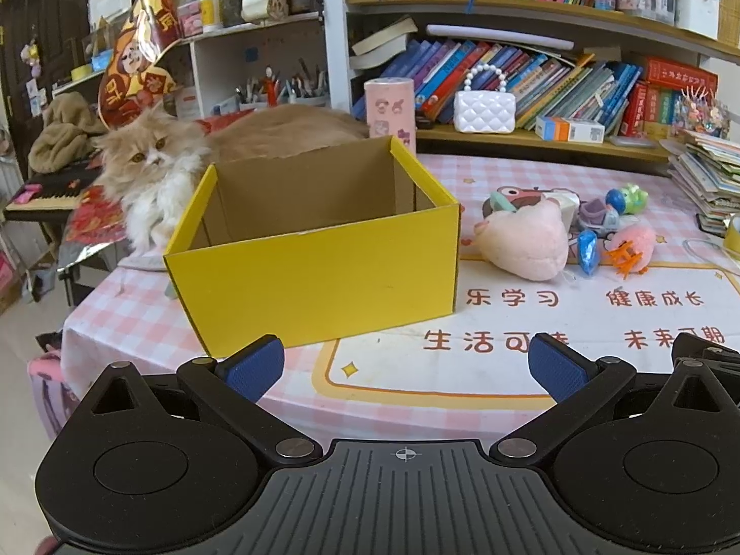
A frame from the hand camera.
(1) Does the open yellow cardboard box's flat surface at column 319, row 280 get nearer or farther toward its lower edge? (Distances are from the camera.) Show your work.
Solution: Normal (right, down, forward): [0.20, 0.60, -0.78]
Result: farther
